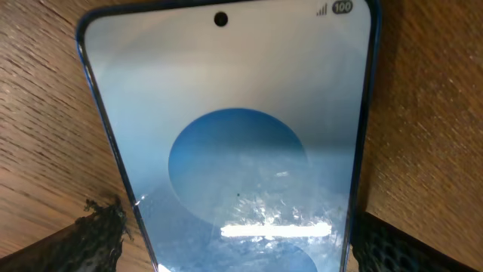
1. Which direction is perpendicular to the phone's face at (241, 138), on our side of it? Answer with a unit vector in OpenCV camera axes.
x=-0.02, y=0.41, z=-0.91
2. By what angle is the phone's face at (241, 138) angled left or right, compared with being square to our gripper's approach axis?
left by 1 degree
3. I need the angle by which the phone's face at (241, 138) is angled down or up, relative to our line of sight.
down by 25 degrees
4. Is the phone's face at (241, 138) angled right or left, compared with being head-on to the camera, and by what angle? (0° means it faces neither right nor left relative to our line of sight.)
left by 1 degree
